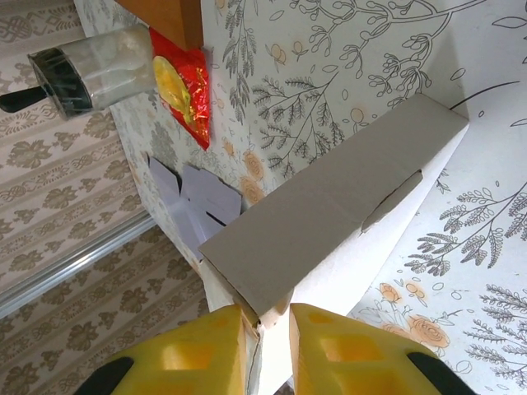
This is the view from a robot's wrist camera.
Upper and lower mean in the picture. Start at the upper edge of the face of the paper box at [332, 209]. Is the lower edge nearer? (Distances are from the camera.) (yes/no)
Yes.
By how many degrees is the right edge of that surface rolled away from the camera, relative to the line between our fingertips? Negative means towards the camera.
2
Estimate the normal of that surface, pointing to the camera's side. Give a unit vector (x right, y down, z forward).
(0.01, -0.62, -0.79)
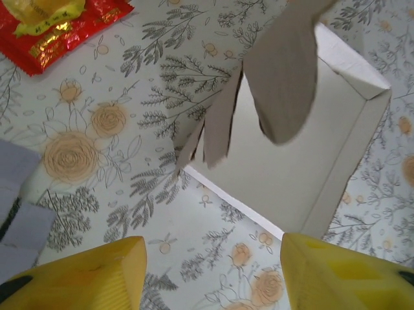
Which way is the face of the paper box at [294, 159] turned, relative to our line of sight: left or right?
Right.
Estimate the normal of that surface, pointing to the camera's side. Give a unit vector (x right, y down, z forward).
(0.25, -0.18, -0.95)
